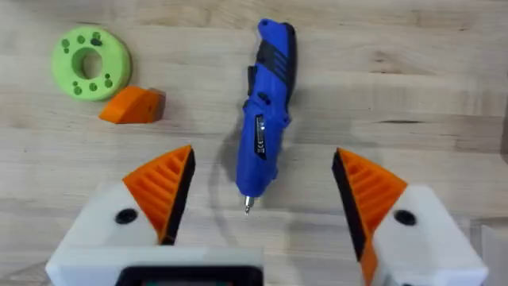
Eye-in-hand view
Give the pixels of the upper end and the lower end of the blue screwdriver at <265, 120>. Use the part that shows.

<281, 21> and <249, 214>

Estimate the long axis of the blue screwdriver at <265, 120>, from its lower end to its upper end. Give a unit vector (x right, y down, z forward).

x=0.17, y=-0.99, z=-0.02

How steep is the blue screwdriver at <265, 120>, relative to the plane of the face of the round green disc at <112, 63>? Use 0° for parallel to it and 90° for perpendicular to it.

3 degrees.

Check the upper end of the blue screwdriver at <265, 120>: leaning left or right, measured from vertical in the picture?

Right.

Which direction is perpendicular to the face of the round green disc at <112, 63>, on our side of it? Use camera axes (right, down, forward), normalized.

x=-0.03, y=0.08, z=-1.00

